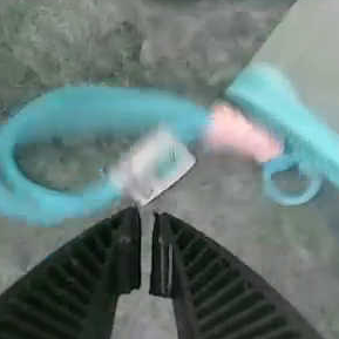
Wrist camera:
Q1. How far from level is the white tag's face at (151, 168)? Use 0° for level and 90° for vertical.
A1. 1 degree

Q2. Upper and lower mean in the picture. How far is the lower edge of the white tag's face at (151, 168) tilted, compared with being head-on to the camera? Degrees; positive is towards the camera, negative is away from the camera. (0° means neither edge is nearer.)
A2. -4

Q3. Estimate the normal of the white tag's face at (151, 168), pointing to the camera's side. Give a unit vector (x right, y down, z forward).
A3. [0.07, 0.08, -0.99]

